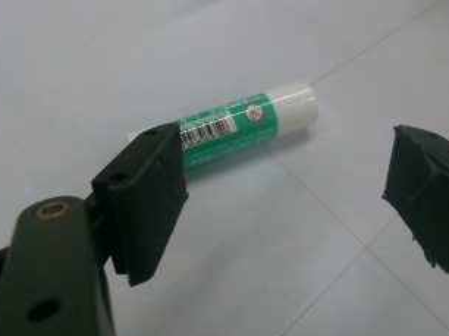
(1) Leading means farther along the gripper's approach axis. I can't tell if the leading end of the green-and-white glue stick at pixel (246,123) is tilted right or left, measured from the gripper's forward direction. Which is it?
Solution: Right
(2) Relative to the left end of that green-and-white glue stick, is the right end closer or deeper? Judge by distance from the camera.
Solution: Deeper
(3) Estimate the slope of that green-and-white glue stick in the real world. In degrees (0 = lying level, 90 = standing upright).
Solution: 0 degrees
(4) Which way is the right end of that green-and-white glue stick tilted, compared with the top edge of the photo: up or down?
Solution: Up
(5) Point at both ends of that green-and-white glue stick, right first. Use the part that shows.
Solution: (315,98) and (177,148)
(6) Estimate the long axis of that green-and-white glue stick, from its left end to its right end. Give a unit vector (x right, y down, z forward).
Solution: x=0.91, y=-0.36, z=0.20
